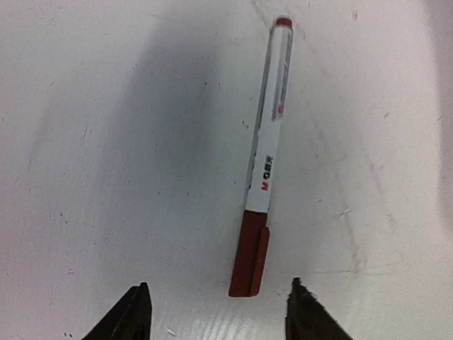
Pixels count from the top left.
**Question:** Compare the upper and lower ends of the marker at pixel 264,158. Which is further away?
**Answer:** Upper.

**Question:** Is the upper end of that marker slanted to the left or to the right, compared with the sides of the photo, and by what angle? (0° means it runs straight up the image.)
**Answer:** Right by 8°.

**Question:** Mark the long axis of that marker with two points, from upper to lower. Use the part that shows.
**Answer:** 280,17 and 241,298

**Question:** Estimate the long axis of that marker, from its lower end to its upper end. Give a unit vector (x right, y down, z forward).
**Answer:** (0.16, -0.98, 0.08)

